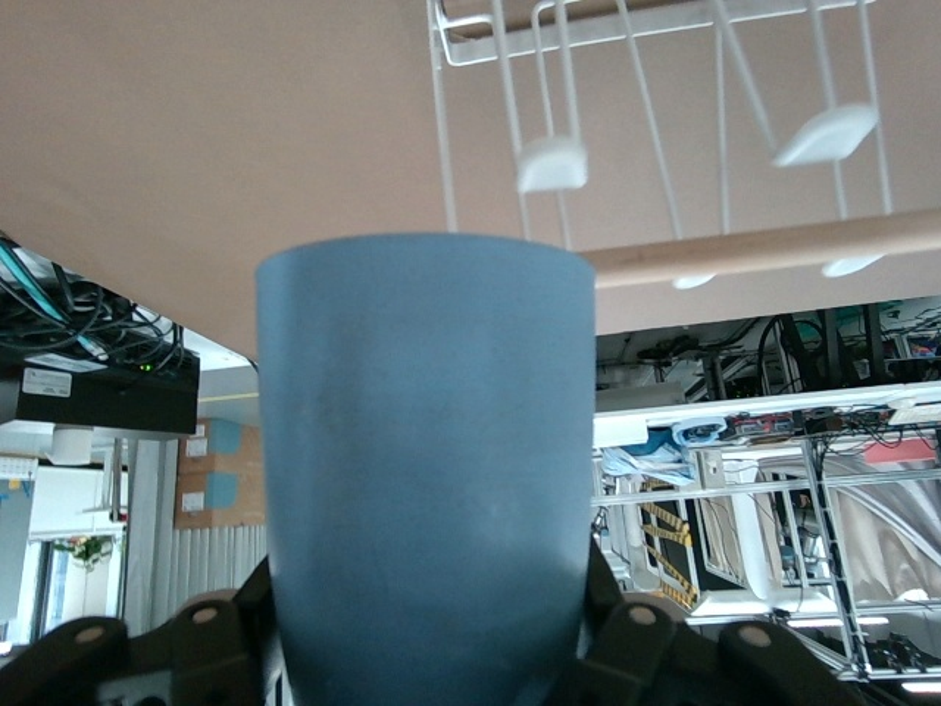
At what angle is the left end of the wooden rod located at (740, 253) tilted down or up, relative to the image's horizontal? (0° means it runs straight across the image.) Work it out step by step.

Ends: left (583, 272); right (940, 229)
Result: Down by 7 degrees.

